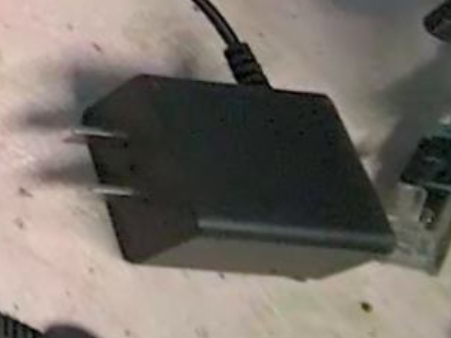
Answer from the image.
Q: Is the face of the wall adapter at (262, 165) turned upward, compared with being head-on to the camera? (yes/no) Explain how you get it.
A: Normal (right, down, forward): [0.60, -0.40, -0.69]
Result: yes
